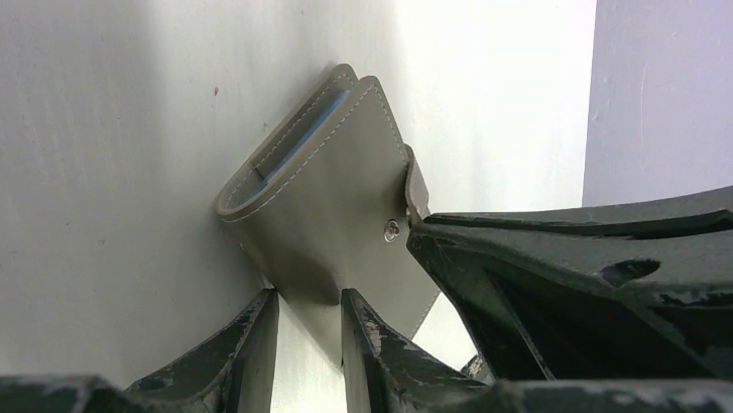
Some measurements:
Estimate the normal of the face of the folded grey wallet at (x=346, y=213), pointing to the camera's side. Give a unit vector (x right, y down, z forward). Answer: (0.71, 0.17, -0.69)
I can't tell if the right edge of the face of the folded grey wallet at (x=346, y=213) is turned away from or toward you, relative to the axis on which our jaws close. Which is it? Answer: away
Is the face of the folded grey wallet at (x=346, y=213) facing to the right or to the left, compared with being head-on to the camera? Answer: right
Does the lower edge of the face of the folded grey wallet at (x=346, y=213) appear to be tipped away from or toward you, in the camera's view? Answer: away
